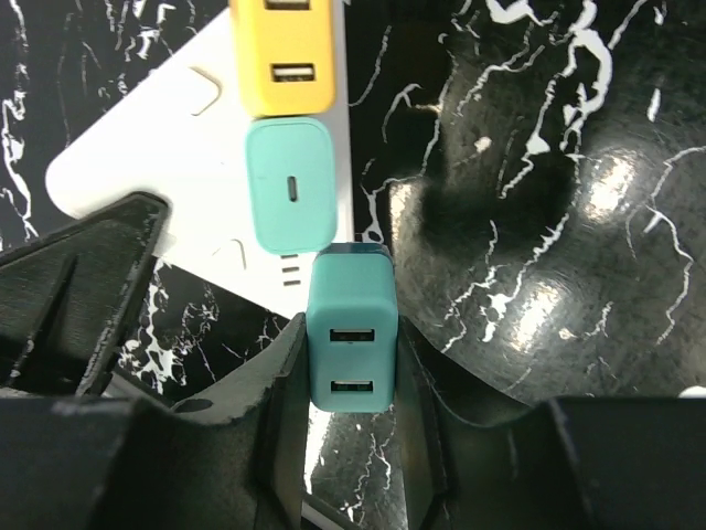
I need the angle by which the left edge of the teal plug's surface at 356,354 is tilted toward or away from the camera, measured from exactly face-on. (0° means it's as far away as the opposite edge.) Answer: 1° toward the camera
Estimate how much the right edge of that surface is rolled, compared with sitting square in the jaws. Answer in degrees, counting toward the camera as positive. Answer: -1
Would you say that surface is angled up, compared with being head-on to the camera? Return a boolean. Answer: false
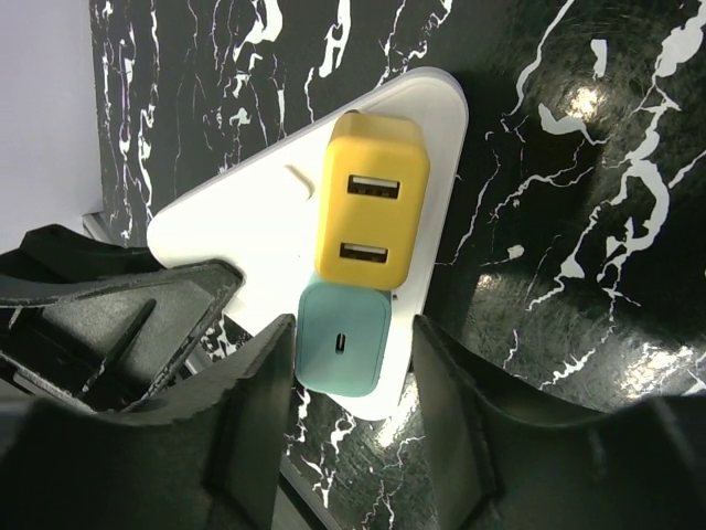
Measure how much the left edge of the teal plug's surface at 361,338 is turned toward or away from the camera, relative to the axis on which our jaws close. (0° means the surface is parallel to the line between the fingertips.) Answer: 8° away from the camera
